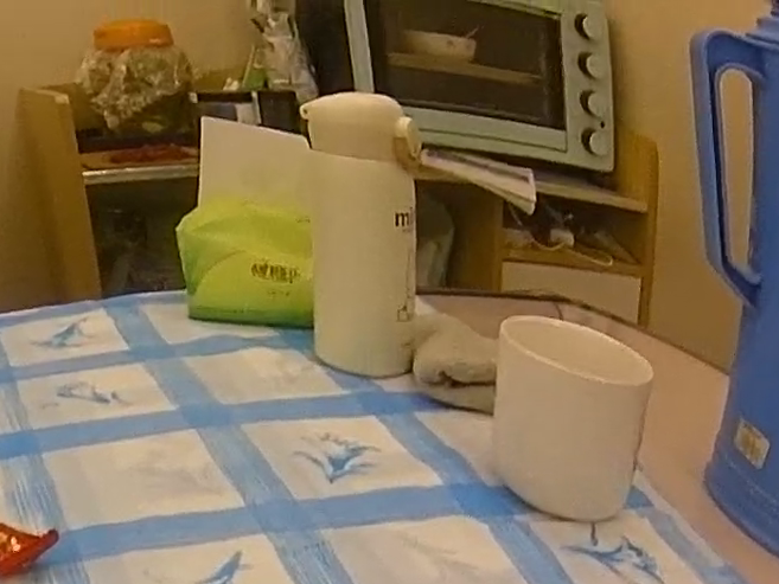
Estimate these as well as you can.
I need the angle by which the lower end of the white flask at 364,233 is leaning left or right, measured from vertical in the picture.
Right by 3°
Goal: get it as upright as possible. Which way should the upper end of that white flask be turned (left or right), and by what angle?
Turn it right by 1°
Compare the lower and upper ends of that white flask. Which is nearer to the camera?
The upper end
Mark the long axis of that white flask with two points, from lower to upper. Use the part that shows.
366,376 and 353,92
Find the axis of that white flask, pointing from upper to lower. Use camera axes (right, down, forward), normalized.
(-0.06, 0.96, 0.28)
